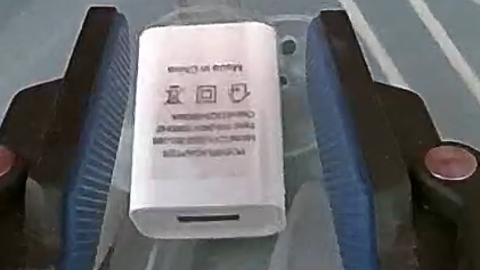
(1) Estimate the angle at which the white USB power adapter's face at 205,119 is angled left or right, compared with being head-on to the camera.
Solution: 11 degrees left.
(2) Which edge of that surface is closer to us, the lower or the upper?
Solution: Lower.
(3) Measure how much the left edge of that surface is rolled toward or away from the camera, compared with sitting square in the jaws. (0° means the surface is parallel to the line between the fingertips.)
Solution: 10 degrees away.
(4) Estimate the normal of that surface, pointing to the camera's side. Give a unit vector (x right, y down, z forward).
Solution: (-0.14, -0.38, -0.91)
